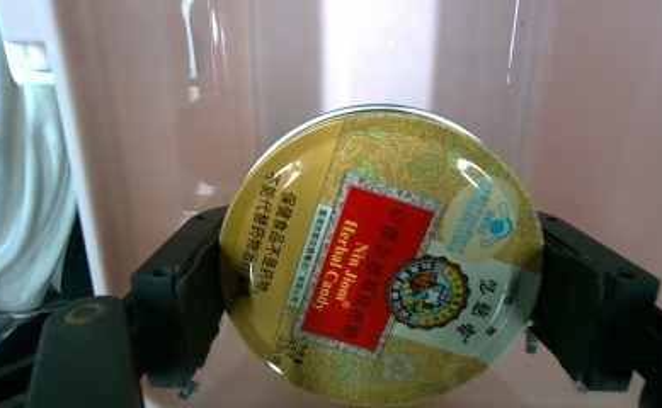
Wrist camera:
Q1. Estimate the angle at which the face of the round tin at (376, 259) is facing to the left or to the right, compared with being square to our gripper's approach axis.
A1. left by 2°

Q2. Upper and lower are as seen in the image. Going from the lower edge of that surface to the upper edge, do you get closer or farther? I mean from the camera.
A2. closer

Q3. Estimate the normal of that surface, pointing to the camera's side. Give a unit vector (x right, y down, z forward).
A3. (-0.04, 0.29, -0.96)

